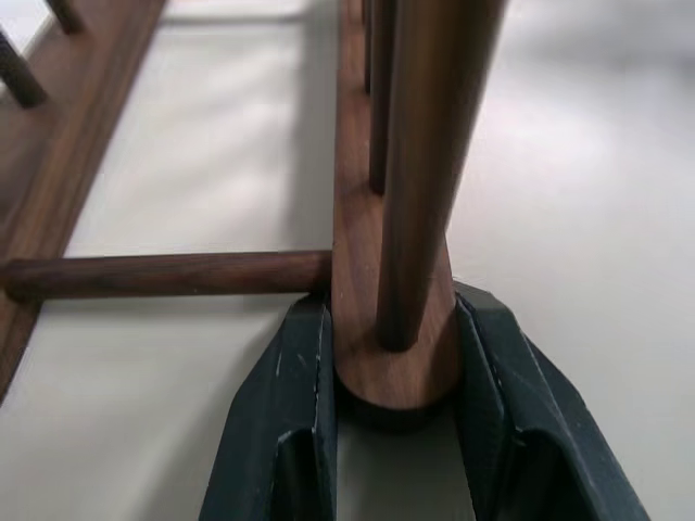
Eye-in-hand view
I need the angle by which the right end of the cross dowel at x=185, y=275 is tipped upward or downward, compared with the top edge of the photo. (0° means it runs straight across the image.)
Up by 1°
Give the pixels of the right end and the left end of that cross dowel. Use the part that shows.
x=331, y=272 and x=0, y=280
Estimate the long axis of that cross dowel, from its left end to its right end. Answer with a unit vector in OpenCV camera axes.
(1.00, -0.03, -0.04)
